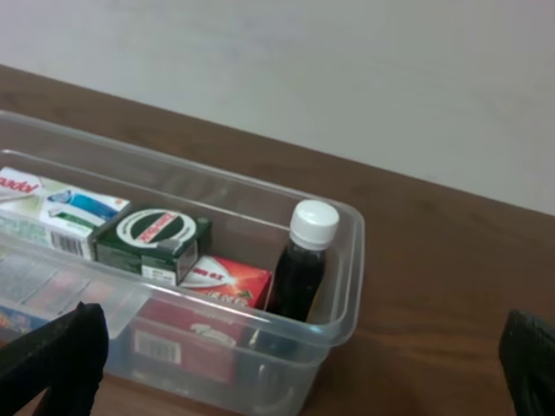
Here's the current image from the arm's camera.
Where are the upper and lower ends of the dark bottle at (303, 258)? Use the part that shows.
(319, 201) and (288, 317)
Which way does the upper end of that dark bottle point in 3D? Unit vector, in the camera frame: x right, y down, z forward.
(0.20, -0.89, -0.40)
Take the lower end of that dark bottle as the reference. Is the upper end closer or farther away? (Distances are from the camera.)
Closer.
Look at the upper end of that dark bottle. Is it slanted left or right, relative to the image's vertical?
Right.
